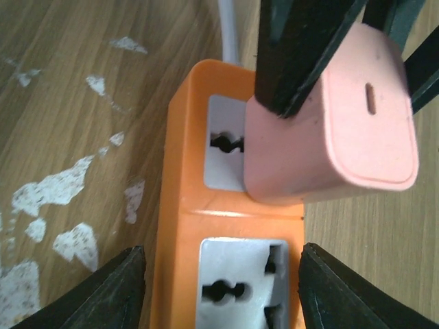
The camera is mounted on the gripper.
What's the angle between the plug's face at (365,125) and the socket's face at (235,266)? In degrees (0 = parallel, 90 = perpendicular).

4 degrees.

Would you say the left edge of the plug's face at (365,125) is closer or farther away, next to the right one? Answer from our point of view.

Closer.

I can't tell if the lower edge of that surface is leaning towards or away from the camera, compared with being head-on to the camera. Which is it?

Towards.

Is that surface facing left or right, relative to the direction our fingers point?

Right.

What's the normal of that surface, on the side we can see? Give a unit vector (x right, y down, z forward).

[0.31, -0.24, -0.92]

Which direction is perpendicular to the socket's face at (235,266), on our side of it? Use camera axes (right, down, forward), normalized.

[0.35, -0.19, -0.92]

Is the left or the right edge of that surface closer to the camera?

Left.

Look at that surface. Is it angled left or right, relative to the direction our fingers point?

Right.

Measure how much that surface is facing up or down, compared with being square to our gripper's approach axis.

Up by 36 degrees.

